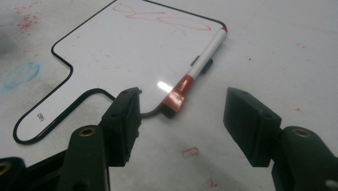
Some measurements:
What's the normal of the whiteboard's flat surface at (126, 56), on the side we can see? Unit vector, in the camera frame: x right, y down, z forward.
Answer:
x=-0.16, y=-0.53, z=-0.83
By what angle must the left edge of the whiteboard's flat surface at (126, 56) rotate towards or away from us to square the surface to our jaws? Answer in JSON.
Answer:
{"turn": "towards", "degrees": 10}
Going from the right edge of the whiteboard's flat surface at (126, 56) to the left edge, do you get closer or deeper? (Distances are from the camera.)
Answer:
Deeper
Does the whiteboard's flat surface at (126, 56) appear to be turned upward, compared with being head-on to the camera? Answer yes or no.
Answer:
Yes
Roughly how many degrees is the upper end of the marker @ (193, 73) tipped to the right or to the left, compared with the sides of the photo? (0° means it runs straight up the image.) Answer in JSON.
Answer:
{"direction": "right", "degrees": 36}
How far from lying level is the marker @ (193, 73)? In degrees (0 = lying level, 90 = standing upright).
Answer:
3 degrees
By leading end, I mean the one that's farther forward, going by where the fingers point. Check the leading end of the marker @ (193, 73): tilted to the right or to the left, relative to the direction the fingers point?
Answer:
Right
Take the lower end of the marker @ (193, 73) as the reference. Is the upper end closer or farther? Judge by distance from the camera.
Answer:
Farther
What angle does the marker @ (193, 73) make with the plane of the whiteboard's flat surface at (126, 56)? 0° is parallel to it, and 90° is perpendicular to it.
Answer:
3 degrees
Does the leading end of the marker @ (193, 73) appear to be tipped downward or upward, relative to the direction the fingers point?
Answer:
Up
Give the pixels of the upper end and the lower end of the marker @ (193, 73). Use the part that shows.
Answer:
(226, 27) and (163, 113)
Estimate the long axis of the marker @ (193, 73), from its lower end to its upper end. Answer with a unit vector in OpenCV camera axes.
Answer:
x=0.55, y=-0.72, z=0.42
